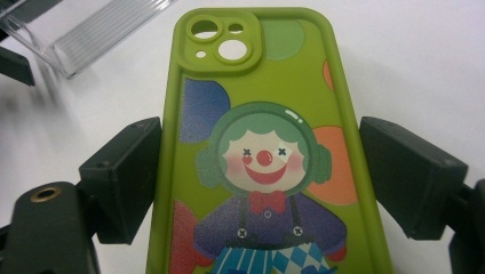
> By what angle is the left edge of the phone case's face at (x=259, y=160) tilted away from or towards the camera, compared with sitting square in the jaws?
0 deg
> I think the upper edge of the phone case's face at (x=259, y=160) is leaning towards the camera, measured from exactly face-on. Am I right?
no
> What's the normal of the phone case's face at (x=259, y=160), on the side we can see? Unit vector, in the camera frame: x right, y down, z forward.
x=0.02, y=-0.41, z=-0.91
